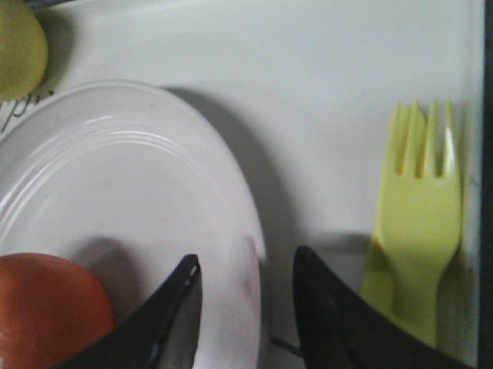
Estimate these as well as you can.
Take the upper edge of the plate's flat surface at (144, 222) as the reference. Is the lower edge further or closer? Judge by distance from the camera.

Closer

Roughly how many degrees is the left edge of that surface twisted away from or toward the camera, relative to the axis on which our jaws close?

26° away

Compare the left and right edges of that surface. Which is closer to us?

Right

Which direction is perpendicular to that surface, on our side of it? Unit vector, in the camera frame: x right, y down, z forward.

(-0.45, -0.28, -0.85)

